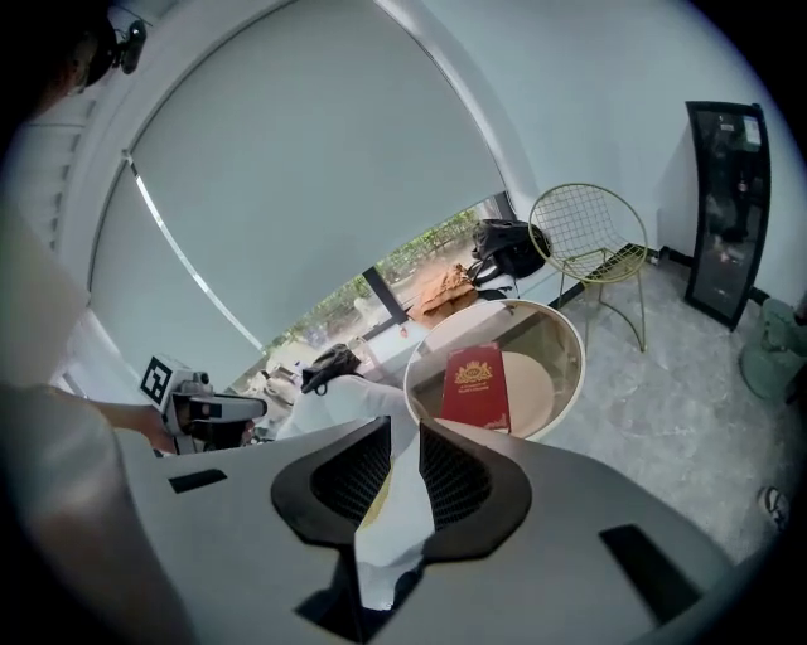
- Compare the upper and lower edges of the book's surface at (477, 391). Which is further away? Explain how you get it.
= Normal (right, down, forward): (-0.52, -0.71, -0.47)
Result: Upper.
